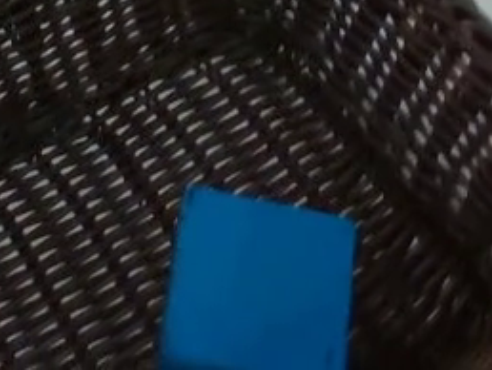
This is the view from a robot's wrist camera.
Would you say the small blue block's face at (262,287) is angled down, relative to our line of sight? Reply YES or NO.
NO

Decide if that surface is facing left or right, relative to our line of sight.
right

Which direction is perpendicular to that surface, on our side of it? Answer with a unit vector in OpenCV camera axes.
x=0.16, y=-0.37, z=-0.91

